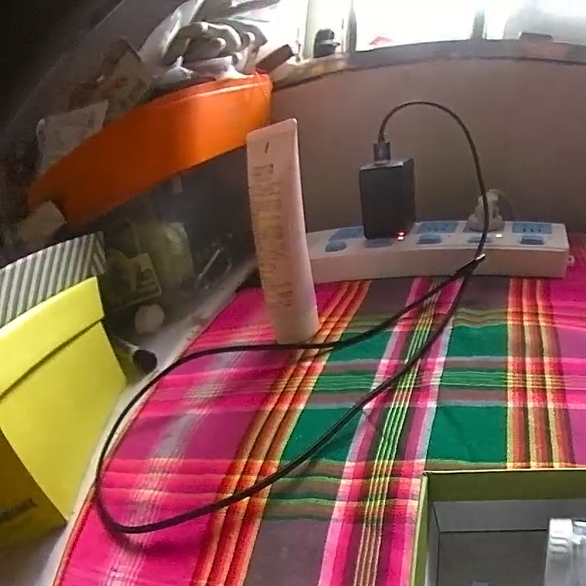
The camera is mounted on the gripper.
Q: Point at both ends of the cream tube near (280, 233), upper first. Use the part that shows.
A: (273, 123) and (300, 344)
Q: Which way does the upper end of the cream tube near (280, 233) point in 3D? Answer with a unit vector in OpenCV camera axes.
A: [-0.23, -0.92, -0.31]
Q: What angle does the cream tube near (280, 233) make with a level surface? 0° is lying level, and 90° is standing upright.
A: 86 deg.
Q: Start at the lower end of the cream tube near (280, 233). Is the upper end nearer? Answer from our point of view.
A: Yes.
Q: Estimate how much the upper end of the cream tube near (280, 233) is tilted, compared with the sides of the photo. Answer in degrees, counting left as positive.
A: 7
